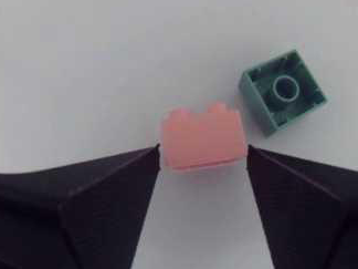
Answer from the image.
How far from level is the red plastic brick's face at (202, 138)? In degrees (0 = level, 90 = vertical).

2 degrees

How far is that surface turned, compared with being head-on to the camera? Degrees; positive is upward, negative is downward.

8

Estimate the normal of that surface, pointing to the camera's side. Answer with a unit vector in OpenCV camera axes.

[-0.09, -0.16, -0.98]

